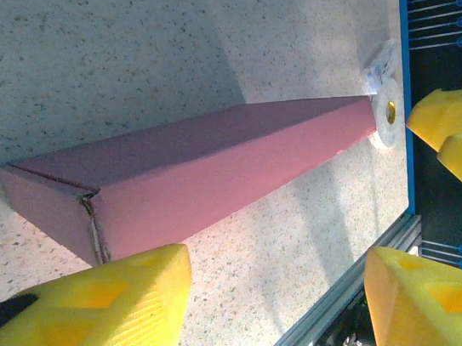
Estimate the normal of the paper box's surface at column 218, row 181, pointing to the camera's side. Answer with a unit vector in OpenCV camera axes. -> (0.64, 0.06, -0.76)
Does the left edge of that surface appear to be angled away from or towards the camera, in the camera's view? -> Towards
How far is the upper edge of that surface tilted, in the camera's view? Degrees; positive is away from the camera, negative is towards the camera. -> -5
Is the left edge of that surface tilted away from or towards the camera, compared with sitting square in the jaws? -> Towards
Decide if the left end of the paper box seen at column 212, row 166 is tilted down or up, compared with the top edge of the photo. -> Down
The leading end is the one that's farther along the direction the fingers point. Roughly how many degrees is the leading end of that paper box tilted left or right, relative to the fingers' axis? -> Right by 44°
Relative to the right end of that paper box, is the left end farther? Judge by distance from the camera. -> No
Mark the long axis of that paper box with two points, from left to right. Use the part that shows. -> column 16, row 235 and column 373, row 110
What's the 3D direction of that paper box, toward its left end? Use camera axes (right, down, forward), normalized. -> (-0.78, 0.30, -0.55)
